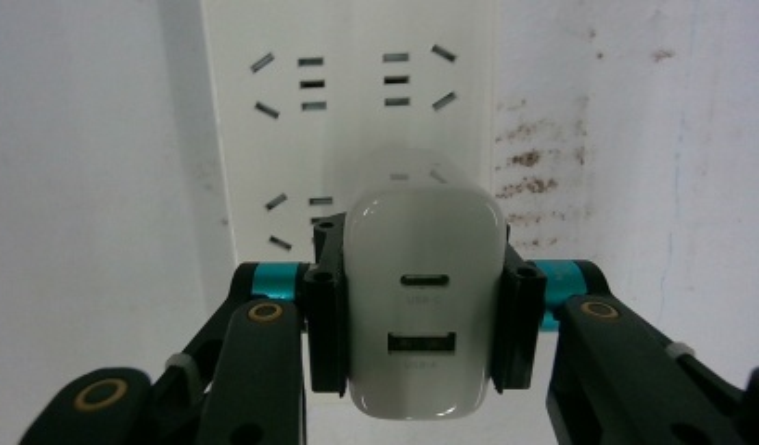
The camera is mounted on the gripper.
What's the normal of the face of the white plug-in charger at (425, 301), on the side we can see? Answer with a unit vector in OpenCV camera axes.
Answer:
x=0.03, y=0.25, z=-0.97
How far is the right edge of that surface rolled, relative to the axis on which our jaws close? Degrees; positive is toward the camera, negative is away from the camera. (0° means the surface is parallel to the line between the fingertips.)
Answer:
1
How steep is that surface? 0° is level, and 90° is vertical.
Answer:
2 degrees
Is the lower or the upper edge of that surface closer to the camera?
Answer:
the upper edge
